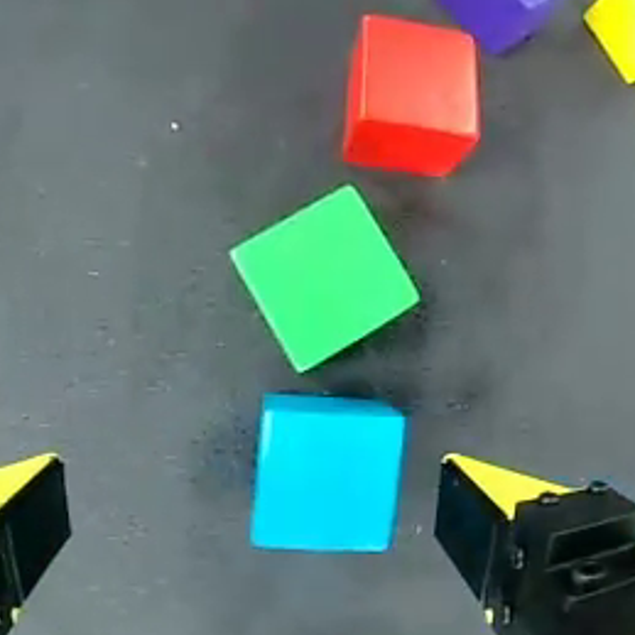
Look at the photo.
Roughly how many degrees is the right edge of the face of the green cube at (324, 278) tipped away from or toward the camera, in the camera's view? away by 5°
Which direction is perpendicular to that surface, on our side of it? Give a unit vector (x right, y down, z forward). x=0.08, y=-0.05, z=-1.00
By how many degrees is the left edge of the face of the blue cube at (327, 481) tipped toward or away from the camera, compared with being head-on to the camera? toward by 5°
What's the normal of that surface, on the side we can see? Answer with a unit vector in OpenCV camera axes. x=0.07, y=-0.03, z=-1.00
